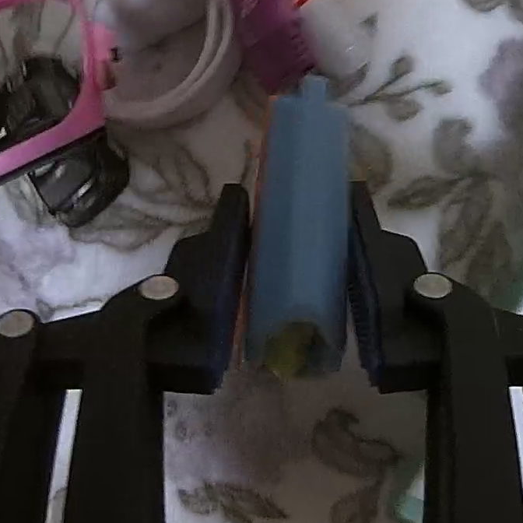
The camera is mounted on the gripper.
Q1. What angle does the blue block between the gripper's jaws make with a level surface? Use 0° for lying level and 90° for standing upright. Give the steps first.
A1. Ends: lower x=289, y=376; upper x=312, y=75
Axis, upper to lower (right, down, forward): [-0.11, 0.94, -0.33]
Up: [-0.26, -0.02, -0.97]
Result: 19 degrees

